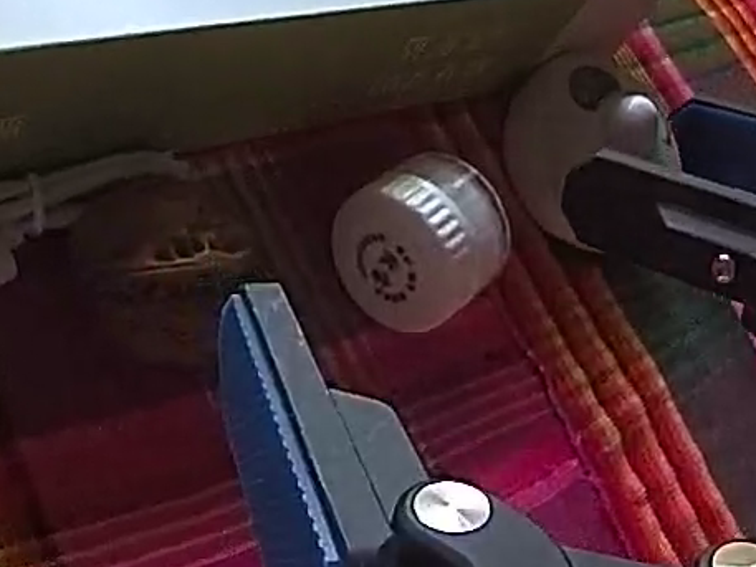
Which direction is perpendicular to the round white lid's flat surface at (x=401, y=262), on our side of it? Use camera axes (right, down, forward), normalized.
[-0.60, 0.43, -0.68]
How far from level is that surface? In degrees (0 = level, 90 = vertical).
89 degrees
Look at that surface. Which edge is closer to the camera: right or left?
the right edge
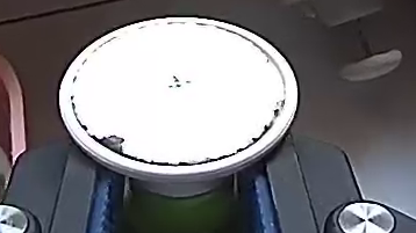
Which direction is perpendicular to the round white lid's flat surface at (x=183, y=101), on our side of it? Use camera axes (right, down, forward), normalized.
[0.03, -0.66, -0.75]
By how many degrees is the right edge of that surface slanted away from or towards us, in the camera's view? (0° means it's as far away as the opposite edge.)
1 degree away from us
